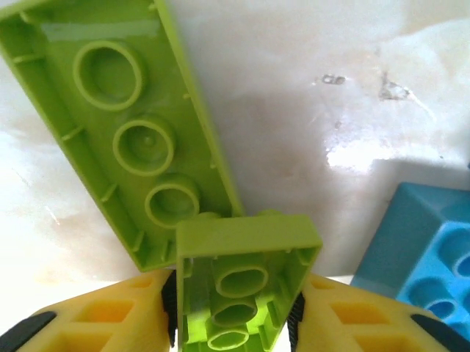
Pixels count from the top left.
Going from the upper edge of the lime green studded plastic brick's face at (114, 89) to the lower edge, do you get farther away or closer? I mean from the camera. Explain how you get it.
Normal (right, down, forward): [0.02, 0.41, -0.91]
Result: Farther away

